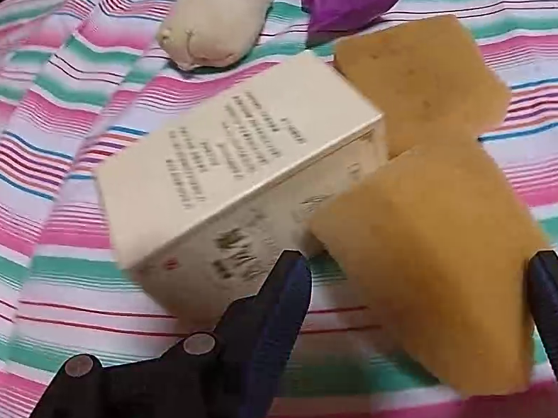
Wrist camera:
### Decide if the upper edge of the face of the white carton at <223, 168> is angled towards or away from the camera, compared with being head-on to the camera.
away

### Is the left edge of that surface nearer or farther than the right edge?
farther

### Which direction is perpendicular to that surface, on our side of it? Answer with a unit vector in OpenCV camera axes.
[-0.25, -0.53, -0.81]

